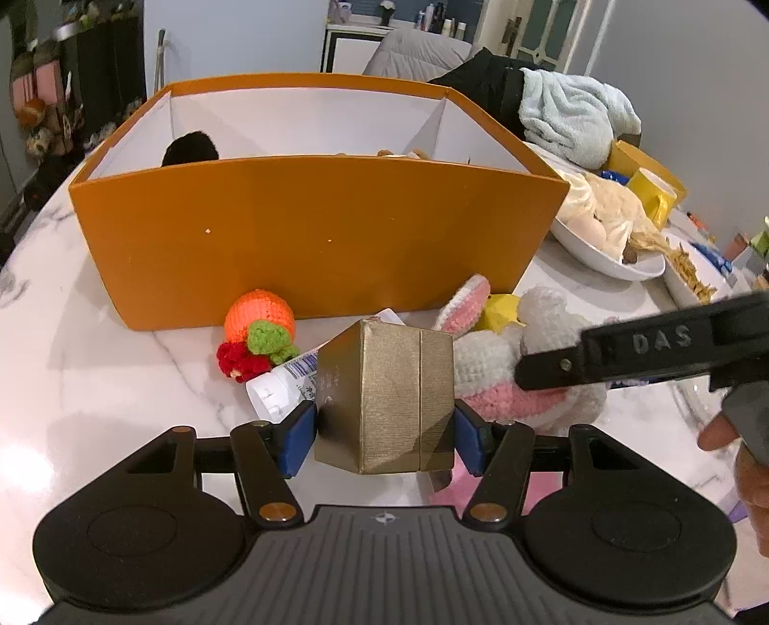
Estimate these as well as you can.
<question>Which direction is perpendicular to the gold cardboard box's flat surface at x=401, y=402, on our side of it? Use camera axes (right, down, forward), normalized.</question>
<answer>x=0.45, y=-0.25, z=-0.86</answer>
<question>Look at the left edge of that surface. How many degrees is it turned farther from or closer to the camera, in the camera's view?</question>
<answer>29° closer</answer>
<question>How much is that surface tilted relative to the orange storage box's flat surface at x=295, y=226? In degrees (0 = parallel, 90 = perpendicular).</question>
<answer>64°</answer>
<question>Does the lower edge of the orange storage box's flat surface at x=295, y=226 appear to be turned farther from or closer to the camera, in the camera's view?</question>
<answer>farther</answer>
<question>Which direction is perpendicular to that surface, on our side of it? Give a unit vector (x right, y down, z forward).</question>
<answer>x=0.23, y=0.76, z=-0.61</answer>
